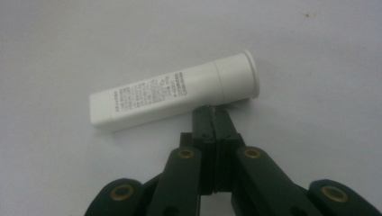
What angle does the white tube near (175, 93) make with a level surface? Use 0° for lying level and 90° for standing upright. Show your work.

Ends: right (256, 71); left (89, 117)
Axis, left to right (right, down, forward): [0.96, -0.26, -0.06]
Up: [-0.10, -0.30, -0.95]
Result: 2°.

